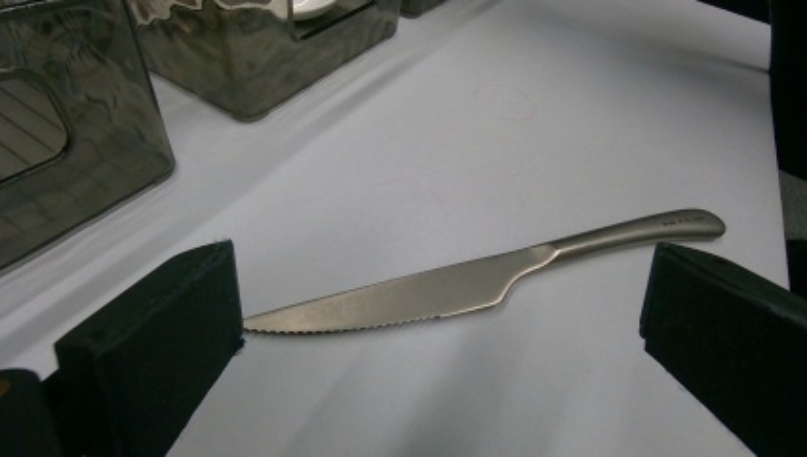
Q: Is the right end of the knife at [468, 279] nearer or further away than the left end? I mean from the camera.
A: further away
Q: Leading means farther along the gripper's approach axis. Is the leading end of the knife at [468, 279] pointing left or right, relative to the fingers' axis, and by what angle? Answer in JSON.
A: {"direction": "right", "degrees": 68}
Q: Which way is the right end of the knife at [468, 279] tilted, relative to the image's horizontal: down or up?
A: up
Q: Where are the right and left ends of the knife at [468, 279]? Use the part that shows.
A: [717, 208] and [247, 341]
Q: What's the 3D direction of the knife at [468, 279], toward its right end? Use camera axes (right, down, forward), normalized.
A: (0.92, -0.20, 0.33)
